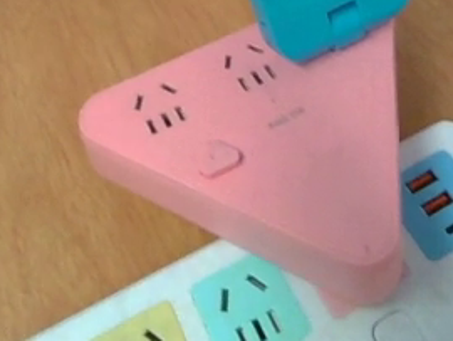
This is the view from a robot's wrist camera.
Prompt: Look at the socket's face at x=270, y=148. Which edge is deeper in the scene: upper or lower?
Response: the upper edge

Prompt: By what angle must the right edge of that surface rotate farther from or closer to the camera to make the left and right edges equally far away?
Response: turn it 4 degrees farther from the camera

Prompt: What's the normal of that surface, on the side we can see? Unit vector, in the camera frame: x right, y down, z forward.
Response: (-0.11, -0.49, -0.86)

